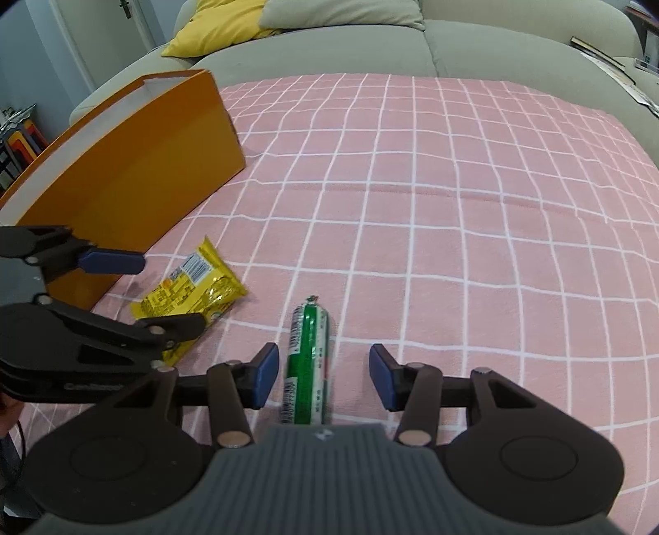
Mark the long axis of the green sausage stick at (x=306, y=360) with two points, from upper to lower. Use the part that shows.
(x=310, y=295) and (x=303, y=424)
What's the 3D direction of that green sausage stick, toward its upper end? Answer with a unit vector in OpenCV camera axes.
x=0.03, y=-0.82, z=0.57
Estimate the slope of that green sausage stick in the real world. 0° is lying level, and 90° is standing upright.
0°.
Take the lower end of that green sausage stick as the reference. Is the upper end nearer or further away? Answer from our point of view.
Further away.
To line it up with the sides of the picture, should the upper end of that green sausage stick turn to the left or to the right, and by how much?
Turn it left by 3°.
